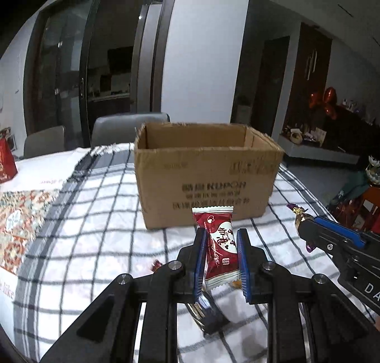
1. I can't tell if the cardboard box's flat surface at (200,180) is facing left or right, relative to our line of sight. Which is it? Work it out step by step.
Normal (right, down, forward): x=0.14, y=0.56, z=-0.82
Result: right
